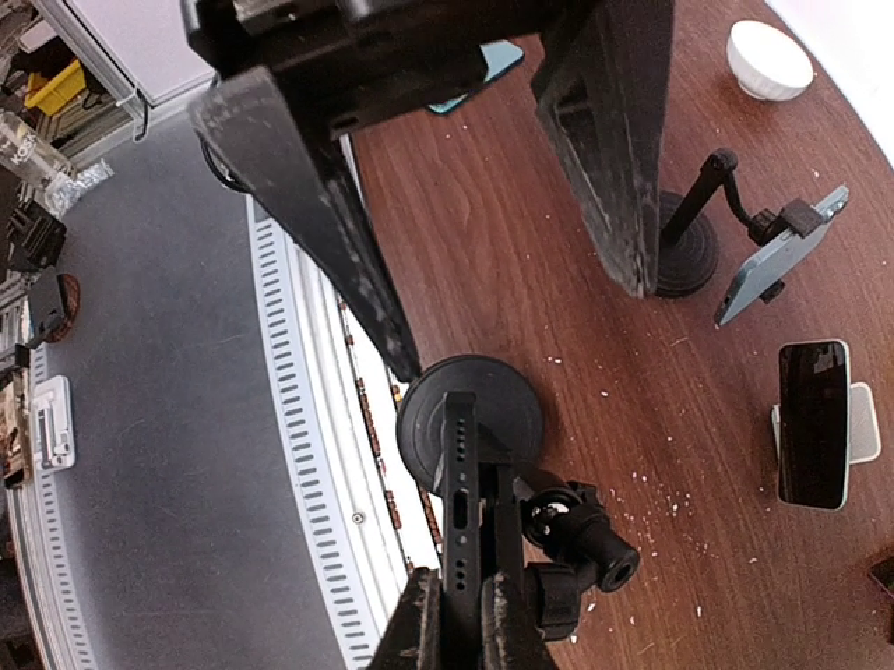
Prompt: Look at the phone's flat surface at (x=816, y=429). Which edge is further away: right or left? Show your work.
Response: Normal (right, down, forward): [-0.93, 0.01, -0.37]
Result: left

